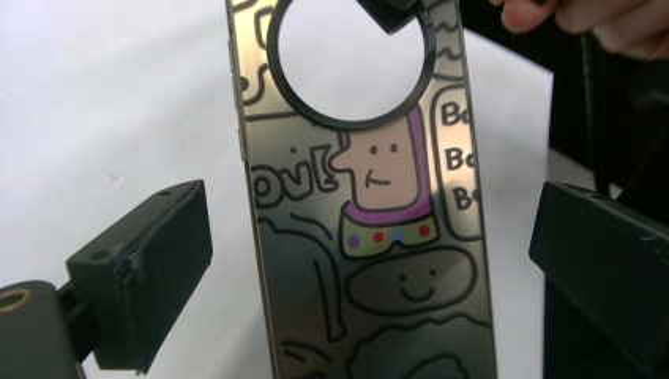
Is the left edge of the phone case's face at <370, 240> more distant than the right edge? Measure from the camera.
No
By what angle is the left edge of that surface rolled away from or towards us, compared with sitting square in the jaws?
4 deg towards
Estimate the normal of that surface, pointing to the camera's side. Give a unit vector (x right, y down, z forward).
[0.08, 0.00, -1.00]
